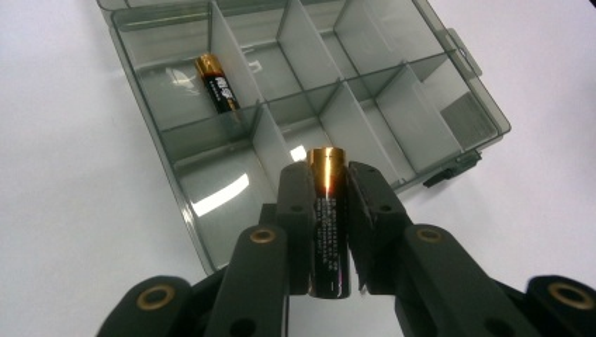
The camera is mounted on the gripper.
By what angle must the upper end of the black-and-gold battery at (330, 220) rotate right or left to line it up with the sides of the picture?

0 deg.

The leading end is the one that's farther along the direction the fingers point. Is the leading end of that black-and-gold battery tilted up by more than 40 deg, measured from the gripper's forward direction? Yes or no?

Yes.

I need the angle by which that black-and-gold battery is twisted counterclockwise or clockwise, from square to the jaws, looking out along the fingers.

2 deg clockwise.

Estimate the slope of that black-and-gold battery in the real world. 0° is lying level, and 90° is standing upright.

6 deg.

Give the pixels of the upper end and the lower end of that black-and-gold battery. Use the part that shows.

(331, 148) and (330, 298)

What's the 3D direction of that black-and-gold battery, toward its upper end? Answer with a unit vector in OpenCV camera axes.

x=0.03, y=-0.97, z=0.24

